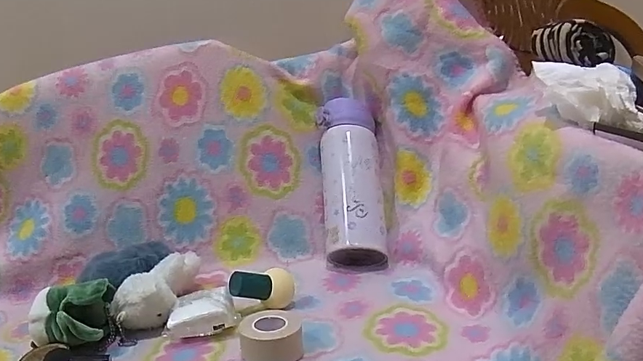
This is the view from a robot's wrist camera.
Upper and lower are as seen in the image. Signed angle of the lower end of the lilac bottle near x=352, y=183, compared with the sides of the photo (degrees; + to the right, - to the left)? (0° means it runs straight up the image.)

7

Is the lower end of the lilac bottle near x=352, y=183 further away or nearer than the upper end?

Nearer.

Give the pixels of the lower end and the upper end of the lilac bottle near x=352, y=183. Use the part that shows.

x=360, y=271 and x=340, y=96

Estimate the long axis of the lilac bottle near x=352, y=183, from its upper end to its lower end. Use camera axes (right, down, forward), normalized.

x=0.06, y=0.87, z=-0.49

